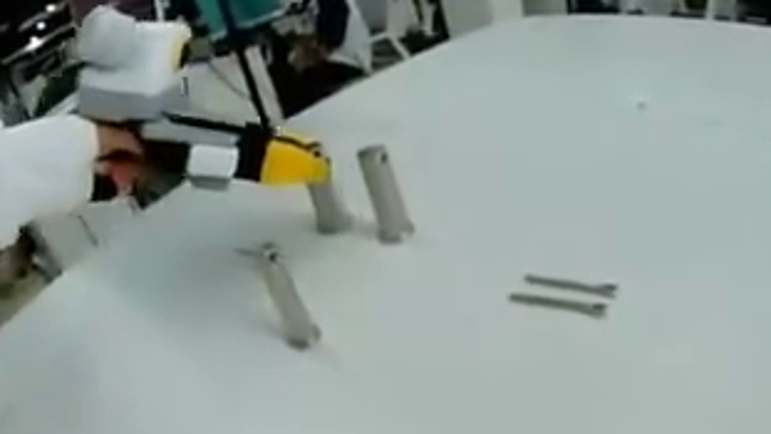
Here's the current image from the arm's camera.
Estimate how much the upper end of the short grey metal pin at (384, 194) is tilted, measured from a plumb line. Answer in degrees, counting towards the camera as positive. -1
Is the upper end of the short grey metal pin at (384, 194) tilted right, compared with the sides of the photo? Nope
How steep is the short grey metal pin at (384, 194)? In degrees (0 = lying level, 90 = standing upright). 89 degrees
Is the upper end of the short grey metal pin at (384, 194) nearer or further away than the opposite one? Nearer
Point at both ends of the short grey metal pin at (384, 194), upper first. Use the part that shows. (369, 147) and (399, 241)
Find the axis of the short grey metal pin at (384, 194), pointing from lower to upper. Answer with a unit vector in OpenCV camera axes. (-0.28, -0.86, -0.42)
